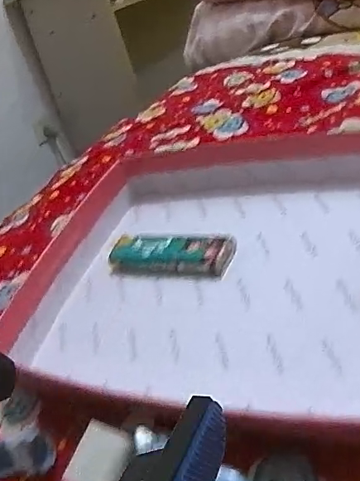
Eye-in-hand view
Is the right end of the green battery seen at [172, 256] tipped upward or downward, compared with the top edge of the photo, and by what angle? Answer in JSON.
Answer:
{"direction": "down", "degrees": 2}
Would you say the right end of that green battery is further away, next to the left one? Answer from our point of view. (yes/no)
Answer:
no
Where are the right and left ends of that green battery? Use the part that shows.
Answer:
[235, 258] and [109, 254]
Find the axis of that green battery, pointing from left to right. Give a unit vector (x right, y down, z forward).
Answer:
[0.82, 0.01, -0.57]
